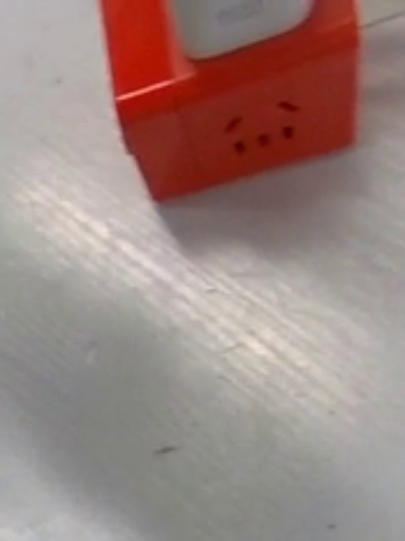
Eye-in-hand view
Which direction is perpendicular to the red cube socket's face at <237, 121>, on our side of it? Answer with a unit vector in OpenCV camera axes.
x=0.19, y=0.91, z=-0.37
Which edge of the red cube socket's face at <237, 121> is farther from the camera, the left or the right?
right
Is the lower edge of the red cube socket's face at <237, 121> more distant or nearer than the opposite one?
more distant
